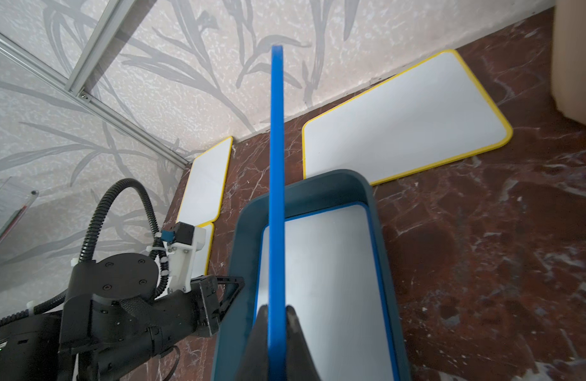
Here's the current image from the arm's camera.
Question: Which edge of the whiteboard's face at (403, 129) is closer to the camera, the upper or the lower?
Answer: Lower

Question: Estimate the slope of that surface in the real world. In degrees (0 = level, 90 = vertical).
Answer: 0 degrees

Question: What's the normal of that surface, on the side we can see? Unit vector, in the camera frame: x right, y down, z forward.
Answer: x=-0.52, y=-0.45, z=-0.72

